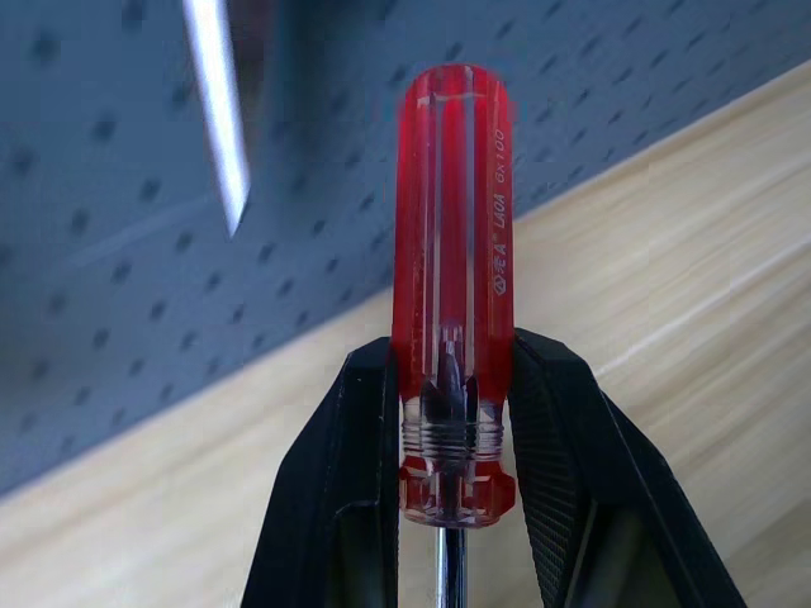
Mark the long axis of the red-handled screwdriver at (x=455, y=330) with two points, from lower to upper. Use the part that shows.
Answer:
(x=452, y=606) and (x=456, y=65)
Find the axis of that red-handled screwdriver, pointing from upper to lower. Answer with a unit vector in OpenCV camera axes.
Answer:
[-0.02, 0.99, -0.10]
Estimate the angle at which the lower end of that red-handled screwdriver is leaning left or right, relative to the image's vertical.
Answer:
0 deg.
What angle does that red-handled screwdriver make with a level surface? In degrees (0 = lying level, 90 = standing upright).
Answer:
27 deg.
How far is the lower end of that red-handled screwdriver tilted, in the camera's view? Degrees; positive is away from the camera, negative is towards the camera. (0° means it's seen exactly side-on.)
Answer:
-4
